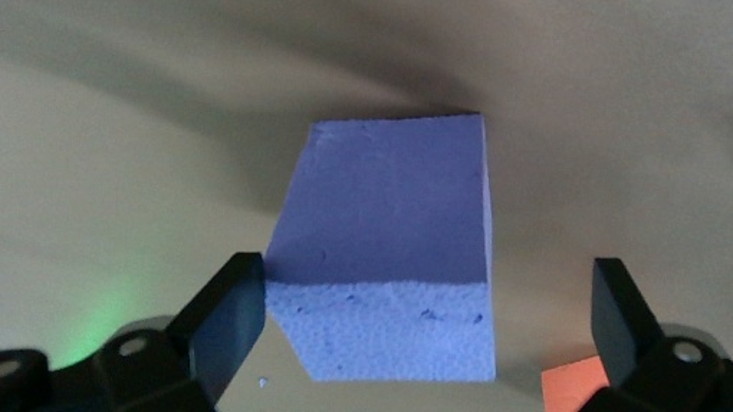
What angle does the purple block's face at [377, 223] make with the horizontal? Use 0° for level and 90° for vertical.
90 degrees.
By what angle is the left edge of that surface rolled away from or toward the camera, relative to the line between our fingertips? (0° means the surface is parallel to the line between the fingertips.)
3 degrees away from the camera.
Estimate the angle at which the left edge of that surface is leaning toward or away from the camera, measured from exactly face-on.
13 degrees away from the camera.
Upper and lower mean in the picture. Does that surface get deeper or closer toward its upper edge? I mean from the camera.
Deeper.
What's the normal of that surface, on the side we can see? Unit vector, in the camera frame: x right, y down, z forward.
(-0.19, -0.60, -0.77)
